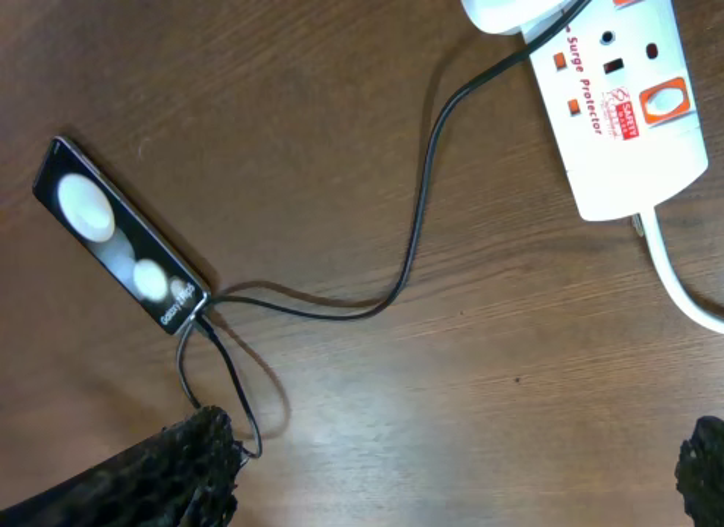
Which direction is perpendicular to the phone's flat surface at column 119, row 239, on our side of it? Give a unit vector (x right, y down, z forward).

[-0.47, 0.36, -0.81]

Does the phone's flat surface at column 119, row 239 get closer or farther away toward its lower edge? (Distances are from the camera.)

Farther away

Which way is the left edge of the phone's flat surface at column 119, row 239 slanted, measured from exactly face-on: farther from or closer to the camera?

Farther from the camera

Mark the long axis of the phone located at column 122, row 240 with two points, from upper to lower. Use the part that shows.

column 33, row 148 and column 196, row 317

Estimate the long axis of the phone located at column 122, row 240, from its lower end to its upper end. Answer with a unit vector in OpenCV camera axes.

[-0.67, -0.74, 0.06]

